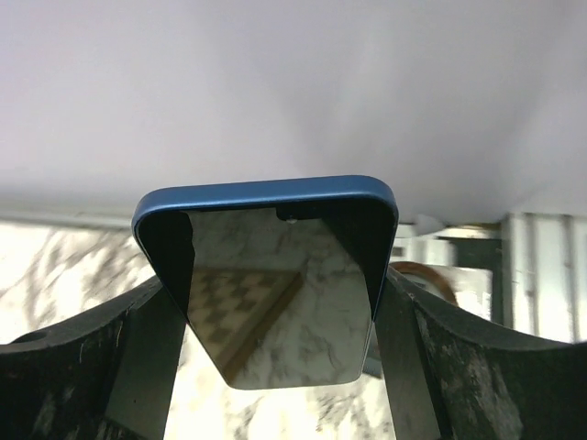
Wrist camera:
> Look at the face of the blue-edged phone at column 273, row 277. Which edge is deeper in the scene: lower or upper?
the lower edge
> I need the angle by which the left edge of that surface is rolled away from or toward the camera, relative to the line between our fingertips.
toward the camera by 2°
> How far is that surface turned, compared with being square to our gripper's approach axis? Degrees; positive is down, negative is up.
-4
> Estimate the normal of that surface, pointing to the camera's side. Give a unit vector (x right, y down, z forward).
[0.04, 0.71, -0.70]
